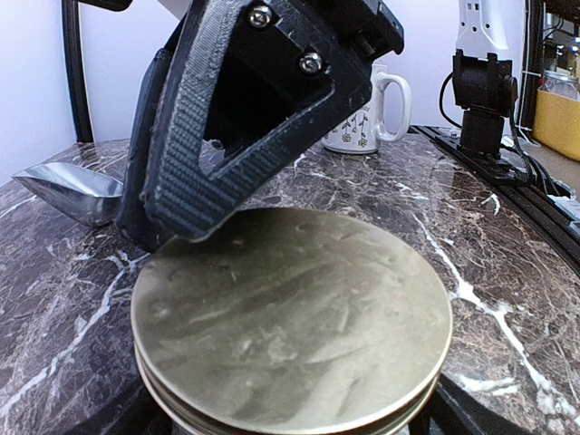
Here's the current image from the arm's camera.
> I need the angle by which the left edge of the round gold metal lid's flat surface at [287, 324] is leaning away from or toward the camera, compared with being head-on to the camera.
1 deg toward.
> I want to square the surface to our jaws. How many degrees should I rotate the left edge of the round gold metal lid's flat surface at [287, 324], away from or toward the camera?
Turn it 2 deg away from the camera.
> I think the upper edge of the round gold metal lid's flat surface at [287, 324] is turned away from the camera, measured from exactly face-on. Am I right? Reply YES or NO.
YES
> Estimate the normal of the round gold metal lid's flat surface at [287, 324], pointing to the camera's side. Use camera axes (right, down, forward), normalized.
(0.02, -0.84, -0.55)
